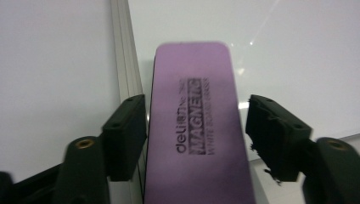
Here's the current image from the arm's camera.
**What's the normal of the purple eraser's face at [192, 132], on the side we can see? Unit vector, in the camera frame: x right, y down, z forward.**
[0.01, -0.44, -0.90]

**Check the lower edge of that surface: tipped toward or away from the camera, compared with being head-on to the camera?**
Toward the camera

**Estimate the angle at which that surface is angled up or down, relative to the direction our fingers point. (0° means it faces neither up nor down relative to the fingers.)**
Up by 44°

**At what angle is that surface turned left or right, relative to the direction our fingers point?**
Right by 1°

